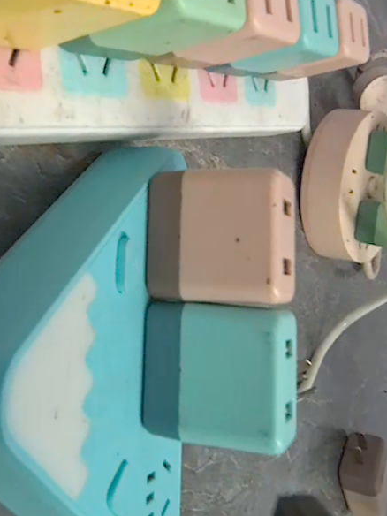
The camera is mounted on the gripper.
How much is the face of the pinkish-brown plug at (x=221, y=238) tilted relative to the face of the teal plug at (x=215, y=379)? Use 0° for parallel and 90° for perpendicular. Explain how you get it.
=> Normal (right, down, forward): [-0.22, -0.04, -0.97]
Other normal: [-0.18, -0.03, -0.98]
Result: 3 degrees
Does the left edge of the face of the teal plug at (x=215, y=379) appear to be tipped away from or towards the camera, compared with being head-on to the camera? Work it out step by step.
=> Normal (right, down, forward): [-0.18, -0.03, -0.98]
Result: away
